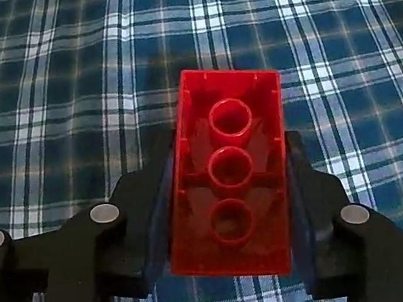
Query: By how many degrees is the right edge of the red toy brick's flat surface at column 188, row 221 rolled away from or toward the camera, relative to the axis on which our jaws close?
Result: toward by 2°
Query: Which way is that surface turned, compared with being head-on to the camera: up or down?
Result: up
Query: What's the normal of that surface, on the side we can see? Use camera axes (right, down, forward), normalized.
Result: [-0.08, -0.32, -0.94]
